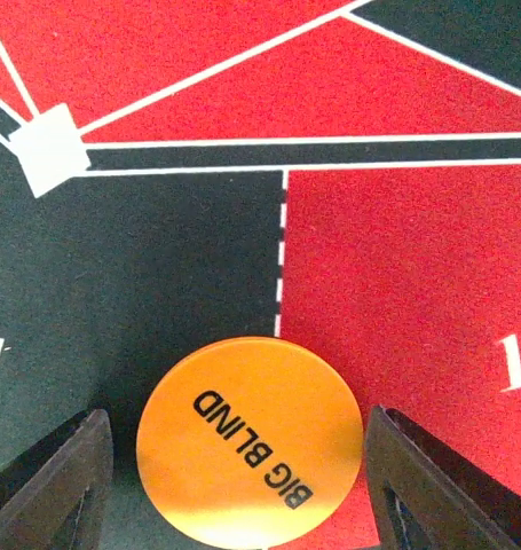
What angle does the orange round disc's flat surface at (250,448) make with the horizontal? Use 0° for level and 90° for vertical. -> 2 degrees
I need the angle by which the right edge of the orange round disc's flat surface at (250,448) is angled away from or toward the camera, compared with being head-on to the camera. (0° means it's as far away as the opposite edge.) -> 7 degrees away
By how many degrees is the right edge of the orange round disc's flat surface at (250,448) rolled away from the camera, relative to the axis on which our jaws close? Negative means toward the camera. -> 5
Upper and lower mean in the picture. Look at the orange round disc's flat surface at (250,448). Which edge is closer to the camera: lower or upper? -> upper
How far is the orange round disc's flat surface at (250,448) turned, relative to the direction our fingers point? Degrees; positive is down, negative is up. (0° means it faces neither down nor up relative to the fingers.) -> -16
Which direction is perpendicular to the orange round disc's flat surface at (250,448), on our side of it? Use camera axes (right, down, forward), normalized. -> (0.14, 0.16, -0.98)
